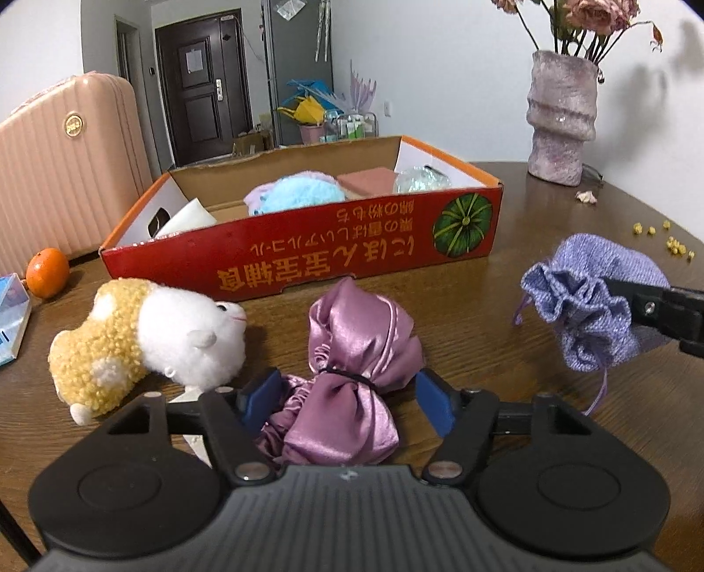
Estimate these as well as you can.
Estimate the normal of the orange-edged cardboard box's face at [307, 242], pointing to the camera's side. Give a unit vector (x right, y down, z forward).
[0.26, 0.60, -0.76]

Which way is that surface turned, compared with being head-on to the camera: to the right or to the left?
To the right

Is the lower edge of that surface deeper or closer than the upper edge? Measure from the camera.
Deeper

